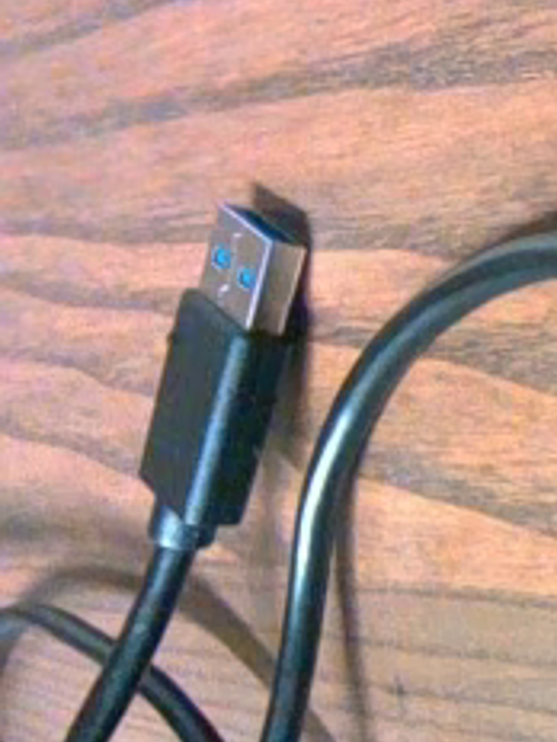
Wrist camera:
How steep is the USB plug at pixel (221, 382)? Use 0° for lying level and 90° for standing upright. 8 deg
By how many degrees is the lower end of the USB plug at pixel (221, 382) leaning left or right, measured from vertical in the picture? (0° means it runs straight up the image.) Left by 14 deg
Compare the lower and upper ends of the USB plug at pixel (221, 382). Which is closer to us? The upper end
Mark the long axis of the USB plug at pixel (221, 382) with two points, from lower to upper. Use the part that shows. (180, 547) and (262, 217)
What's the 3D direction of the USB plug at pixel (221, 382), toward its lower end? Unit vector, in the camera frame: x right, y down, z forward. (-0.23, 0.86, 0.45)
